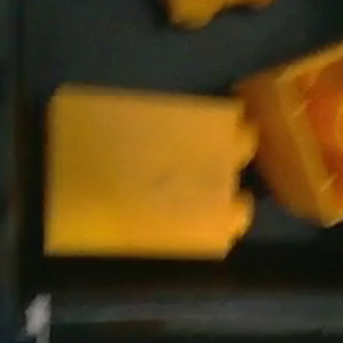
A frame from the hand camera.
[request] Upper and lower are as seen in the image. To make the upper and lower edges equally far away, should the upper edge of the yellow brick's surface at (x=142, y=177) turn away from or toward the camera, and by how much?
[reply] turn it 2° away from the camera
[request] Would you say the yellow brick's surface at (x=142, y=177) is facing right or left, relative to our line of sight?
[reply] right
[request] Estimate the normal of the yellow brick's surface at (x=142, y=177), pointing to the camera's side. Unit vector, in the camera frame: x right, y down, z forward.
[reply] (0.21, 0.03, -0.98)
